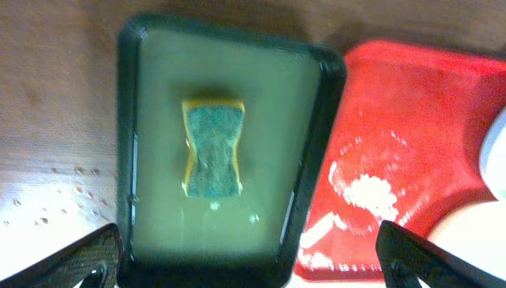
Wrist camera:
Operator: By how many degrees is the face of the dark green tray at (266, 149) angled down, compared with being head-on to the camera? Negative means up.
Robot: 21
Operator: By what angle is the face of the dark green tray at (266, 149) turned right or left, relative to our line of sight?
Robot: 14° right
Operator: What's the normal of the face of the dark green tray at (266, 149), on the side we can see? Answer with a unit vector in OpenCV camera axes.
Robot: x=0.17, y=0.32, z=-0.93
